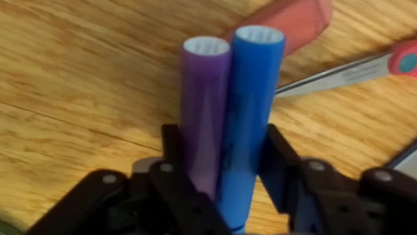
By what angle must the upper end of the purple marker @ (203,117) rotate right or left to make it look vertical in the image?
Turn it 2 deg left.
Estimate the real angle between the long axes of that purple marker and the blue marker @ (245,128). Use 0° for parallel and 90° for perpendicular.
3 deg.
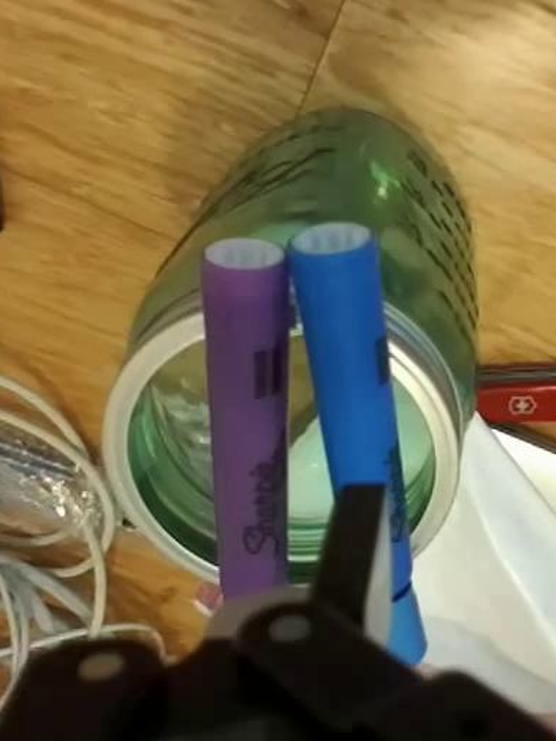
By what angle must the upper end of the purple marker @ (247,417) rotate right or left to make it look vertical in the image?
Turn it 1 deg right.
